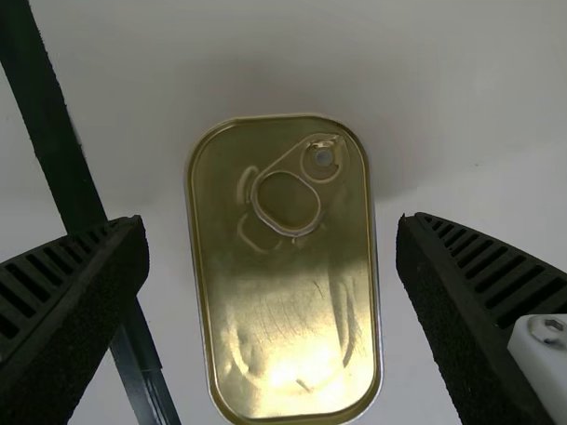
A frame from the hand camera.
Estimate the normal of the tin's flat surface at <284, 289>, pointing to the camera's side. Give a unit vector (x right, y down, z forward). [-0.07, 0.16, -0.99]
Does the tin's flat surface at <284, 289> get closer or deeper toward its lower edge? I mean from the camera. deeper
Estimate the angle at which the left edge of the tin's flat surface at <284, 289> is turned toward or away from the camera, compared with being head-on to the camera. away from the camera by 4 degrees
